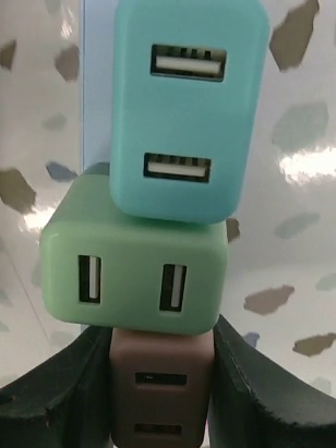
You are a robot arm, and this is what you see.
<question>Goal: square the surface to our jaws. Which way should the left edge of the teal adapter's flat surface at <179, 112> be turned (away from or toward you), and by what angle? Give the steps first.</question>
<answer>Normal (right, down, forward): [-0.02, 0.34, -0.94]
Line between the fingertips: [1.00, 0.00, 0.00]
Result: turn it toward me by 1 degree</answer>
